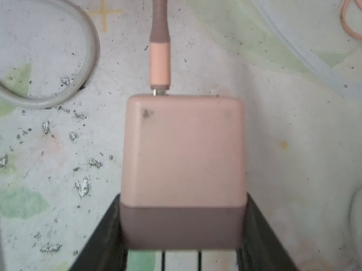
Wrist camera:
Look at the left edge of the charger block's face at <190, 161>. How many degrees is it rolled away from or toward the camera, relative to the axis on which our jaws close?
2° toward the camera
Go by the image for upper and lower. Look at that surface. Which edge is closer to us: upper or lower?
The upper edge
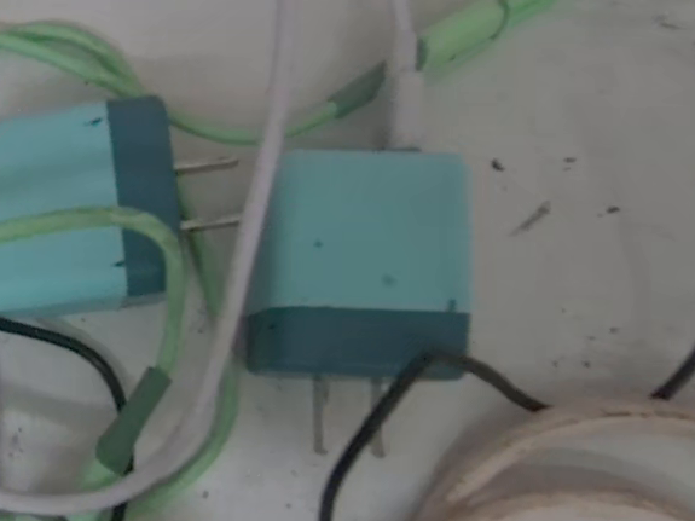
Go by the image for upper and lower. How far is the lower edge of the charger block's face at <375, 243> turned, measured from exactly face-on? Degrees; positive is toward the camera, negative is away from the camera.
13
